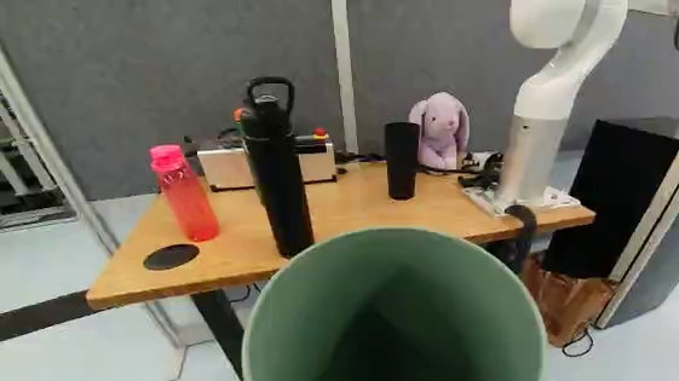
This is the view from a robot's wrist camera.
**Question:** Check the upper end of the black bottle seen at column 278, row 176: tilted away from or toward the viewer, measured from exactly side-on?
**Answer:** toward

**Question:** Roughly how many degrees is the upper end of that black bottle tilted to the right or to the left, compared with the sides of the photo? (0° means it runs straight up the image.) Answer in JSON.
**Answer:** {"direction": "left", "degrees": 13}

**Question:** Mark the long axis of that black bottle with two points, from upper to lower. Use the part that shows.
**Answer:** column 257, row 77 and column 296, row 256

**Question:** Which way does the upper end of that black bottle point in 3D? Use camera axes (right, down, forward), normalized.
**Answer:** x=-0.06, y=-0.93, z=-0.36

